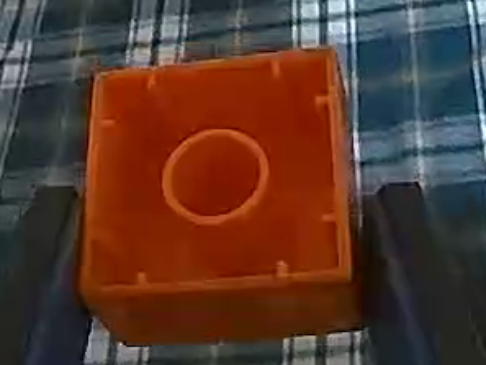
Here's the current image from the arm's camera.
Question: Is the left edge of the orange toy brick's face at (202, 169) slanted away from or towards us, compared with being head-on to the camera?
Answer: Away from us.

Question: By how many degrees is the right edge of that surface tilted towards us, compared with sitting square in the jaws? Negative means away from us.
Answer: 6

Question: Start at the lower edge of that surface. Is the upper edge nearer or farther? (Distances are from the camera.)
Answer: Farther.

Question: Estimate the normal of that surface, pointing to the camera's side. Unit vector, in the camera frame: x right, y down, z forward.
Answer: (-0.10, -0.43, -0.90)

